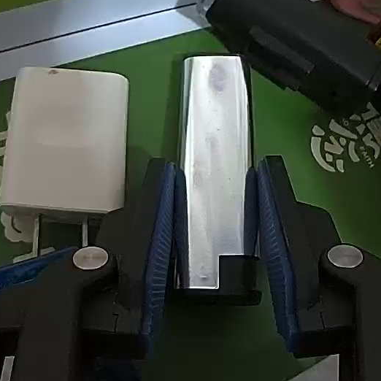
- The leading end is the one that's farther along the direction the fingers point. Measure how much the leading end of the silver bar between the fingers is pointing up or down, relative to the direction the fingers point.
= 38° up.
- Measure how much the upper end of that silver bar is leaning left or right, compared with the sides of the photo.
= 0°.
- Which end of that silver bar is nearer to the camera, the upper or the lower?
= The lower end.
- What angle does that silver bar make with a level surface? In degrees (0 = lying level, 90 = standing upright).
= 2°.
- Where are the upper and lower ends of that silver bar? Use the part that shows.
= column 214, row 55 and column 215, row 291
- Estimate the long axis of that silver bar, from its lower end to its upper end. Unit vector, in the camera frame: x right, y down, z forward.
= x=0.02, y=-0.94, z=0.34
